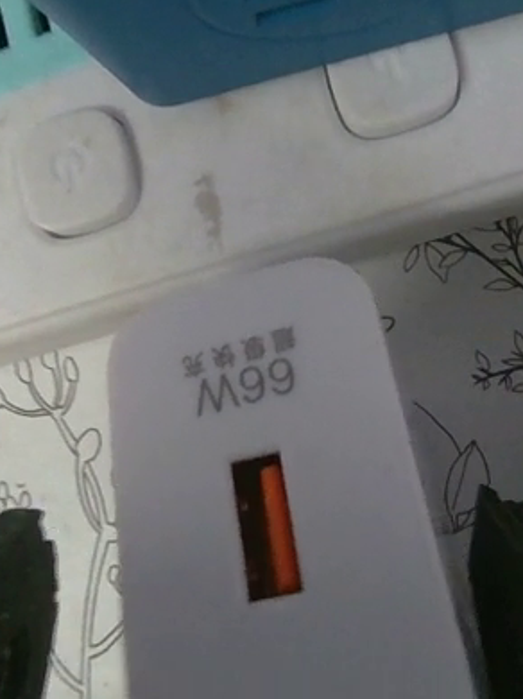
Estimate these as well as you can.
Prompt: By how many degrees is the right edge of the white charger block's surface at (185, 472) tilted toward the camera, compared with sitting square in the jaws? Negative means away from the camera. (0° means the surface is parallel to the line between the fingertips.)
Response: 14

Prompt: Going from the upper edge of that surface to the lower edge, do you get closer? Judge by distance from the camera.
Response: yes

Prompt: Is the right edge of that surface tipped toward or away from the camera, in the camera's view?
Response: toward

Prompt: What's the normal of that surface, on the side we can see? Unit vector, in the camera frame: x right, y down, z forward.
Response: [-0.28, -0.27, -0.92]

